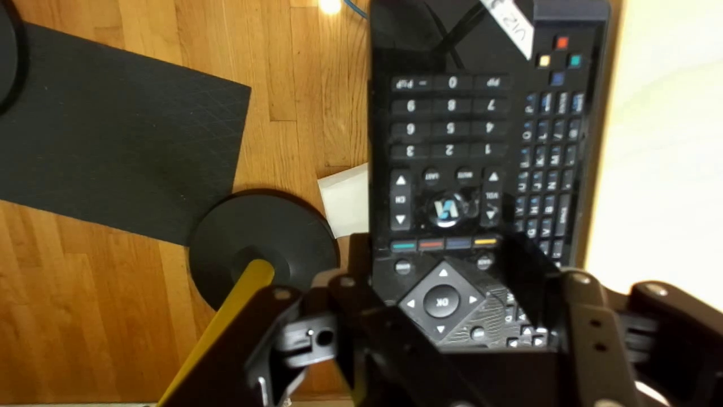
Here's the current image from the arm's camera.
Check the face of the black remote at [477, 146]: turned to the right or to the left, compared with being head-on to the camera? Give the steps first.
Normal (right, down, forward): x=0.09, y=0.24, z=-0.97
Result: To the right

